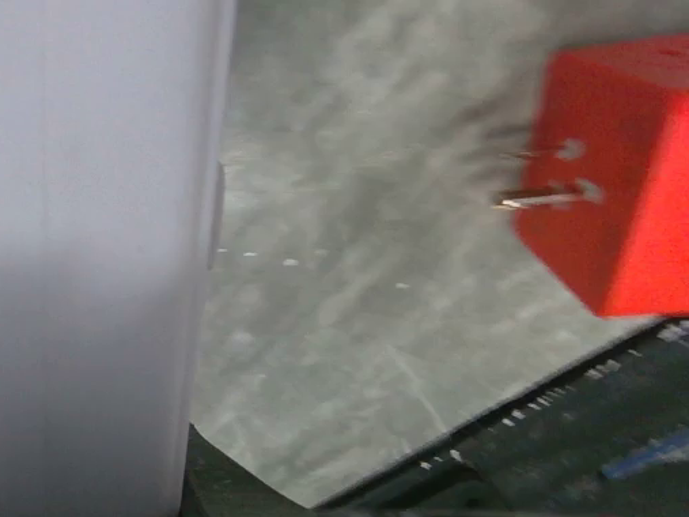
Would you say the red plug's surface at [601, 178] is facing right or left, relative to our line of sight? left
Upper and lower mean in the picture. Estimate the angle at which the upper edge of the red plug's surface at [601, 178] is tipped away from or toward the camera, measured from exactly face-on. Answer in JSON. {"direction": "toward", "degrees": 3}
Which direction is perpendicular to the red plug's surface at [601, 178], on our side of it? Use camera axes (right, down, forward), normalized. (-0.98, 0.06, -0.18)
